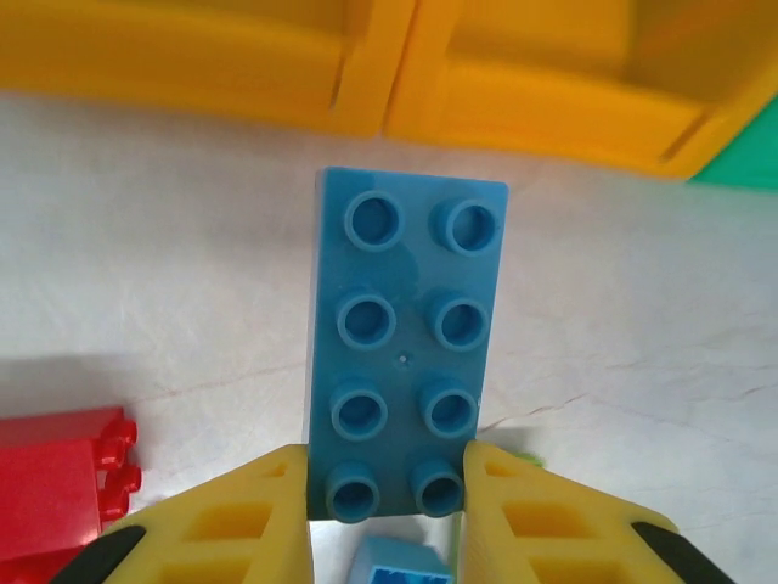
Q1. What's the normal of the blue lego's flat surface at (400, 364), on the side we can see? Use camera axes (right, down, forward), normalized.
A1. [0.22, 0.16, -0.96]

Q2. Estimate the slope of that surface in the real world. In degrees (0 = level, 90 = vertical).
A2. 5 degrees

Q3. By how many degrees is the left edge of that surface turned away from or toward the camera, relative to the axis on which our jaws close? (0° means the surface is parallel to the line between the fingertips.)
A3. toward by 12 degrees

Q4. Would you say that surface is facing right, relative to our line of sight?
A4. yes

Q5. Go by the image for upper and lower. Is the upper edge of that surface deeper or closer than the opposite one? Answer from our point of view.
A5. closer

